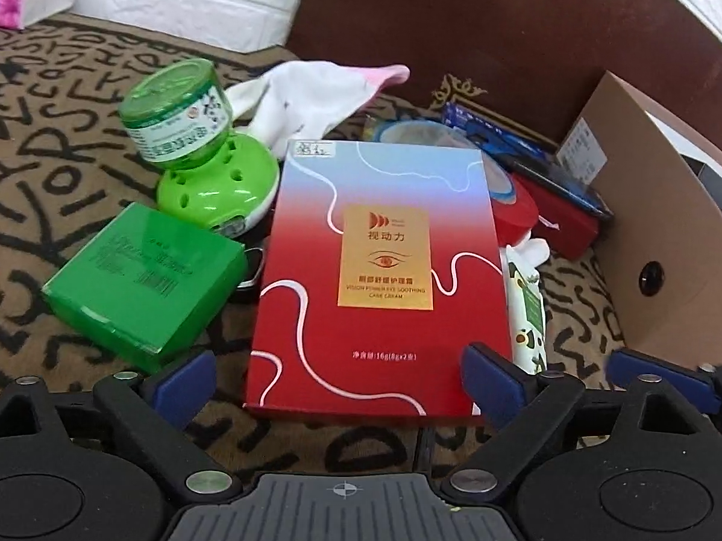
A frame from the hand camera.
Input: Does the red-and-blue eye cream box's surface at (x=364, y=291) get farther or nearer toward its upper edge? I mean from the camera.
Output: farther
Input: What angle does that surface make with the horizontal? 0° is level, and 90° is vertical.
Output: 20°
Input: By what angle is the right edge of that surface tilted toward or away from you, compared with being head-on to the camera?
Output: 6° away
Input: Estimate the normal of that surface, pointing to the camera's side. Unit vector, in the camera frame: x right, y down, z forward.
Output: (0.09, -0.51, -0.85)
